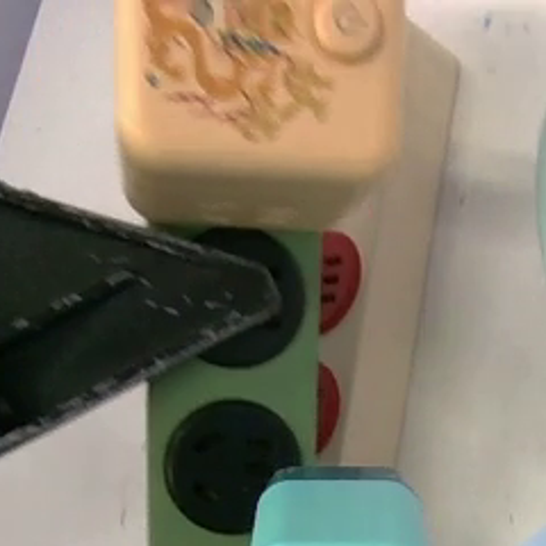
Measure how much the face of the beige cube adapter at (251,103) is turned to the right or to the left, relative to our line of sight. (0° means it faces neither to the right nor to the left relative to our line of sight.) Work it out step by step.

Normal (right, down, forward): (0.09, 0.08, -0.99)
Result: 4 degrees to the right

